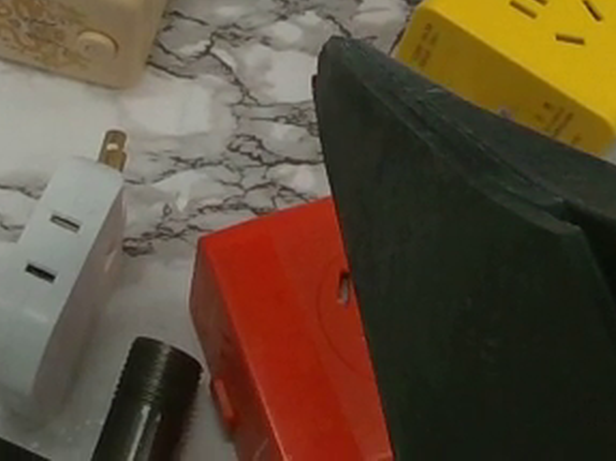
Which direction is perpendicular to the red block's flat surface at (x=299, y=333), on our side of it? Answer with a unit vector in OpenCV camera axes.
(0.14, -0.36, -0.92)
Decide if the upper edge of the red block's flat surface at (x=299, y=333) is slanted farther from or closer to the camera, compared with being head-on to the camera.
farther
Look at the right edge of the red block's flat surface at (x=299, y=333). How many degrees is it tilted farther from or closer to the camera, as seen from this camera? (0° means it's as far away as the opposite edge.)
8° farther
